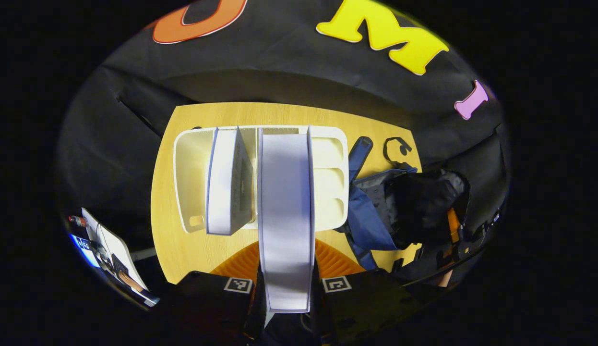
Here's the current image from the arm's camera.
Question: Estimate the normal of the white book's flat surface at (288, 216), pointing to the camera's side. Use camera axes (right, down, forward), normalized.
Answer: (0.10, -0.23, -0.97)

